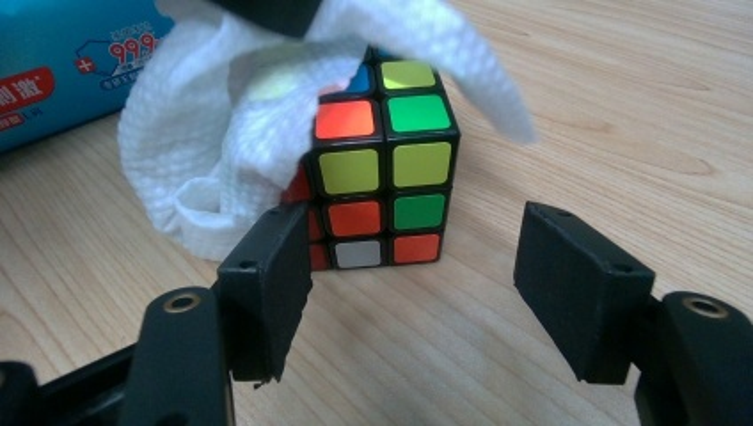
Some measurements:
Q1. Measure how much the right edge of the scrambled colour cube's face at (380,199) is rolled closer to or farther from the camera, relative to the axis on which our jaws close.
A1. 3 degrees farther

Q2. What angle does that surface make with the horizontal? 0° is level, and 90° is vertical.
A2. 85 degrees

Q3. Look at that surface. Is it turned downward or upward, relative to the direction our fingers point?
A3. down

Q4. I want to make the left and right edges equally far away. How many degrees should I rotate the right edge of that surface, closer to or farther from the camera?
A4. turn it 5 degrees closer to the camera

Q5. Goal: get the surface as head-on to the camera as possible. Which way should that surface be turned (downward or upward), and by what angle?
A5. turn it 43 degrees up

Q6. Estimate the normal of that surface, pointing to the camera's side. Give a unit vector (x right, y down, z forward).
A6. x=0.06, y=0.71, z=-0.70

